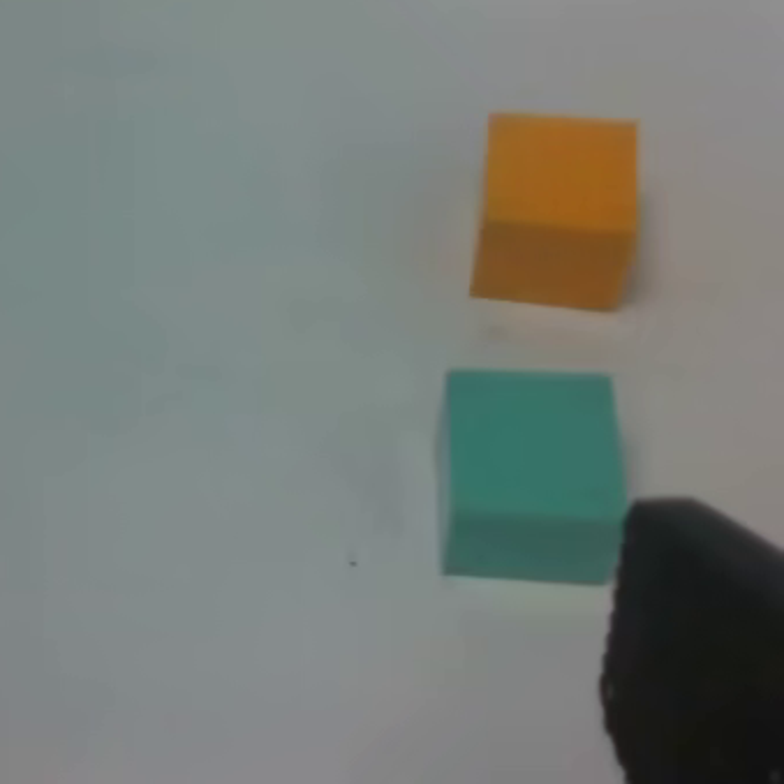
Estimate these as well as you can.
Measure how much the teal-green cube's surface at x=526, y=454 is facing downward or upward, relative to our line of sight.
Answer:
28° up
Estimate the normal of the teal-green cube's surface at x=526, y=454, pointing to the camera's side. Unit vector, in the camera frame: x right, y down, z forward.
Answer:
(0.06, -0.50, -0.87)
